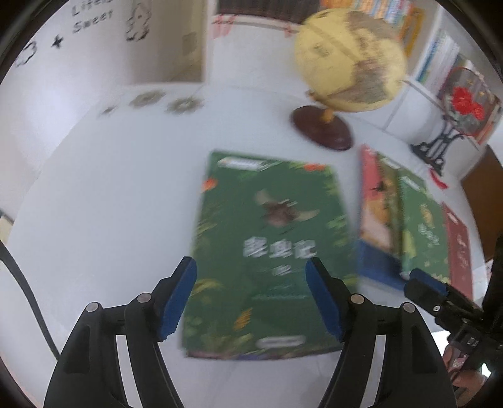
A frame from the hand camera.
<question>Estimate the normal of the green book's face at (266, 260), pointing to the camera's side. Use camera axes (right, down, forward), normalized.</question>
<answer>[0.13, -0.52, -0.84]</answer>
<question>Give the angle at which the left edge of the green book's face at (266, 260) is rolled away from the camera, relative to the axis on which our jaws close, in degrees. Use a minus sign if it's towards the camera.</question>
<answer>-6</answer>
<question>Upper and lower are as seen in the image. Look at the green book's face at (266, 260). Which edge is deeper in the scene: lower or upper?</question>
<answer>Upper.</answer>
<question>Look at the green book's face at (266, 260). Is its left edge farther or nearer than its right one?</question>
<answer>Nearer.</answer>
